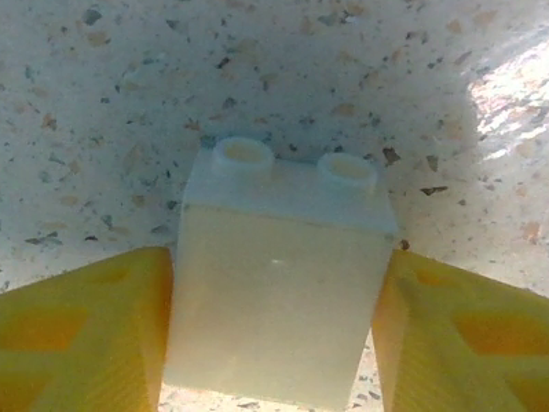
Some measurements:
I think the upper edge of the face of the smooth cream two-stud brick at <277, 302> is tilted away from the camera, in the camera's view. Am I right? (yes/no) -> no
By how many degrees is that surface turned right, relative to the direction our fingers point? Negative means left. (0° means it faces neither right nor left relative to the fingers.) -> -2
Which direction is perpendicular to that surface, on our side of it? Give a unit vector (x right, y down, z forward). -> (-0.03, 0.53, -0.85)
